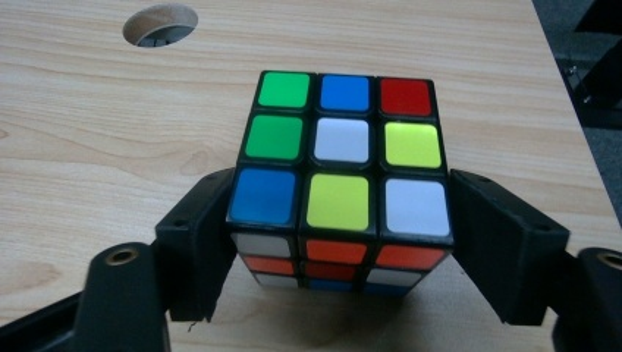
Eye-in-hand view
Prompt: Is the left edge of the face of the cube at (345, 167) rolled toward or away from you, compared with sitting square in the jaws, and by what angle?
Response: 2° away.

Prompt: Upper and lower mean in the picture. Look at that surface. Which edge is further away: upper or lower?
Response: Upper.

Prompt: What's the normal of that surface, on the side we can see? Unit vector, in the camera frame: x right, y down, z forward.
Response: [-0.02, -0.51, -0.86]

